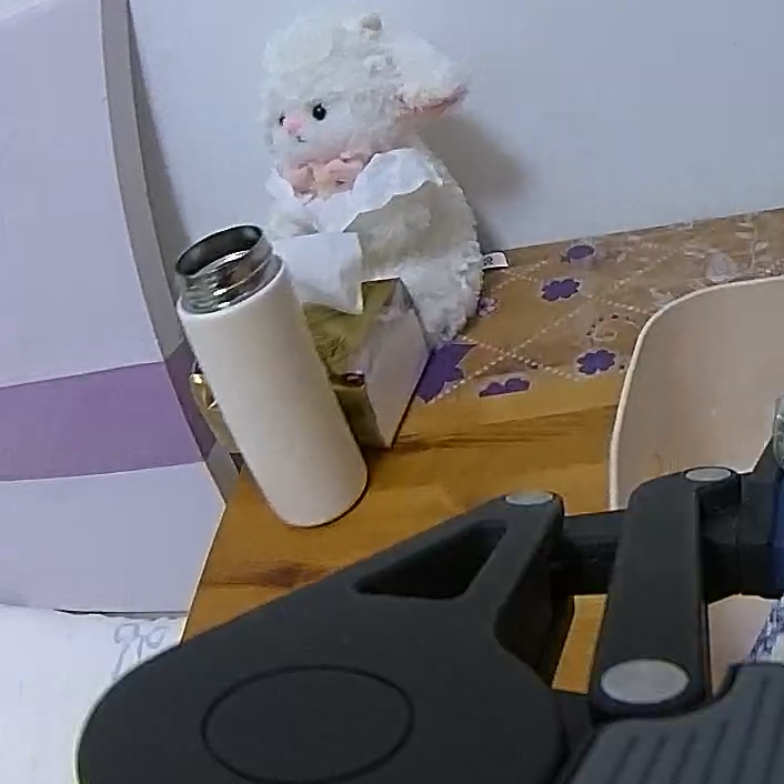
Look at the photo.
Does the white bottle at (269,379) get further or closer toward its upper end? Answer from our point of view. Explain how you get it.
Ends: upper (218,232); lower (334,520)
Axis, lower to upper (right, down, forward): (-0.30, -0.81, -0.50)
Result: closer
